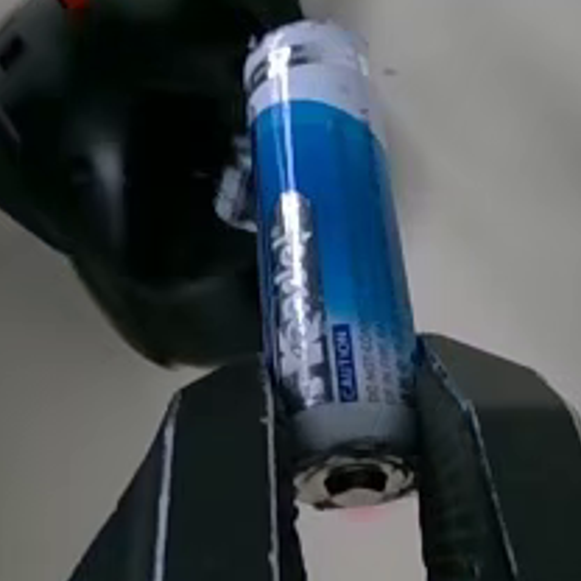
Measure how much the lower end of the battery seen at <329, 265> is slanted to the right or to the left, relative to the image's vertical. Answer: right by 6 degrees
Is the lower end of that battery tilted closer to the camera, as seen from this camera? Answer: yes
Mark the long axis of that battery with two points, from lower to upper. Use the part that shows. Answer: <355, 505> and <302, 23>
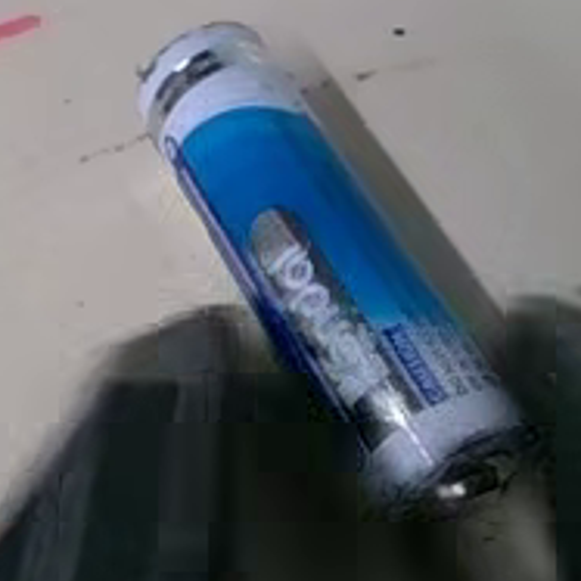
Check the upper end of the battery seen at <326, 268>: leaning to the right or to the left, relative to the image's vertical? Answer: left
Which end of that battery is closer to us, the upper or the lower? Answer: lower
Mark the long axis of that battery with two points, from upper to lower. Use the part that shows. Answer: <174, 40> and <479, 499>
